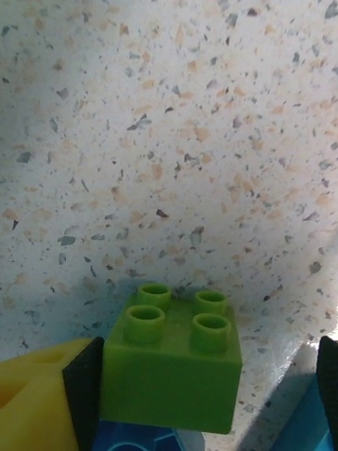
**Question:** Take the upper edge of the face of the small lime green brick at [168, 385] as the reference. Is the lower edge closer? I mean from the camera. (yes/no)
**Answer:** No.

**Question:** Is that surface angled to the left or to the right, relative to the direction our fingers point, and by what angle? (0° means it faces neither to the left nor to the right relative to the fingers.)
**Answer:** 2° to the right.

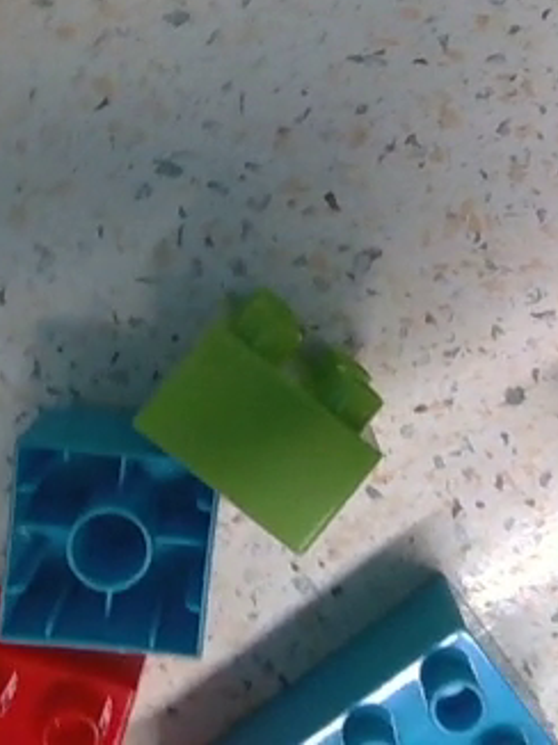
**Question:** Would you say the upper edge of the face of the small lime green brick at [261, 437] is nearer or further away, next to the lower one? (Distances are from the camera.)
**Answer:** Nearer.

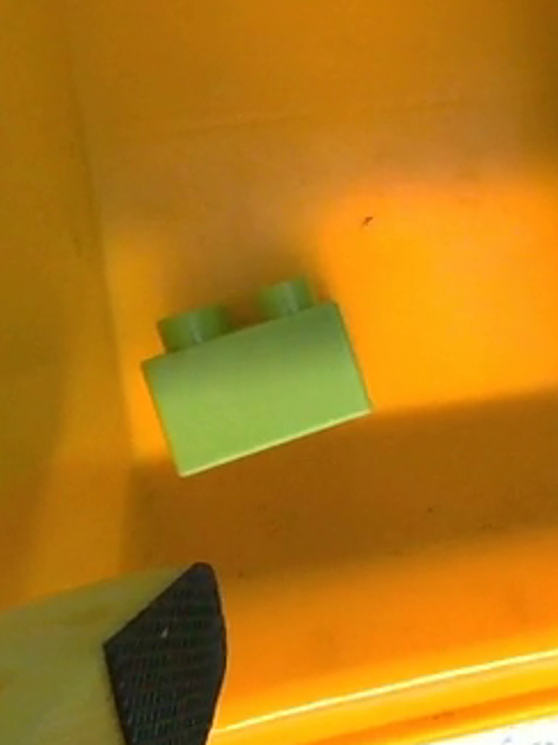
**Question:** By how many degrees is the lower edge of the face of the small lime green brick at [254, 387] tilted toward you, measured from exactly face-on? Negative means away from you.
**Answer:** -7

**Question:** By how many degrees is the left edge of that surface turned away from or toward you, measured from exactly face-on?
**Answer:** 4° away from me.

